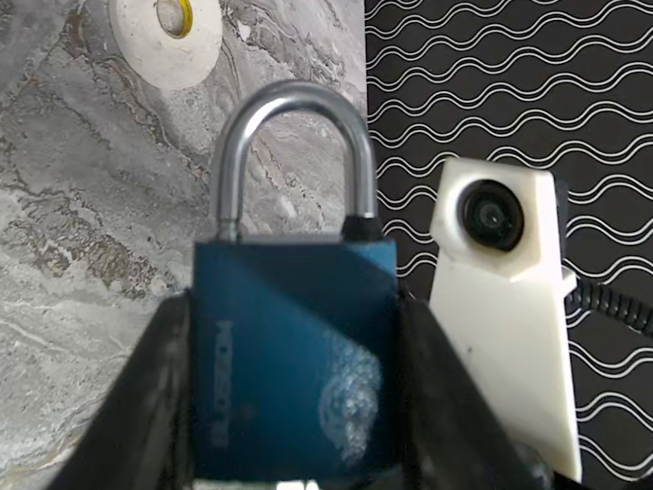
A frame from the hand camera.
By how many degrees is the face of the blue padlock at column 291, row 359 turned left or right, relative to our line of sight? Right by 2 degrees
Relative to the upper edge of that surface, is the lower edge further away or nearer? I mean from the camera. Further away
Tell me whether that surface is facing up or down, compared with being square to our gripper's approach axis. Up
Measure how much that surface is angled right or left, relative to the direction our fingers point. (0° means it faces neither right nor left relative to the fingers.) Right by 3 degrees
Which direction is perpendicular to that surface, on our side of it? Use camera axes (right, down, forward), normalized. (0.10, 0.15, -0.98)
